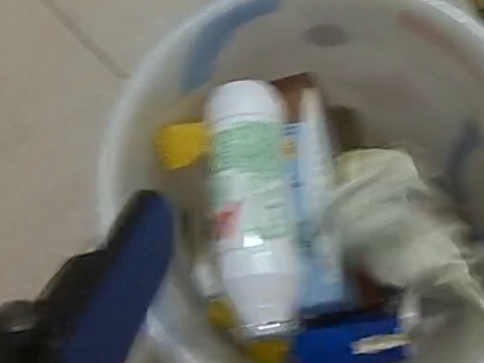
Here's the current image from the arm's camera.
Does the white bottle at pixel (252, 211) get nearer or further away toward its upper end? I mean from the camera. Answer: Further away.
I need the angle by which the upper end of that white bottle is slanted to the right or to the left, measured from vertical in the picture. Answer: To the left by 6 degrees.
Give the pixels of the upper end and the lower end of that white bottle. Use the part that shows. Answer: (241, 80) and (267, 339)
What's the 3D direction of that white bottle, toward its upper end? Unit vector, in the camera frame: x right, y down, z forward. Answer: [-0.07, -0.94, 0.33]
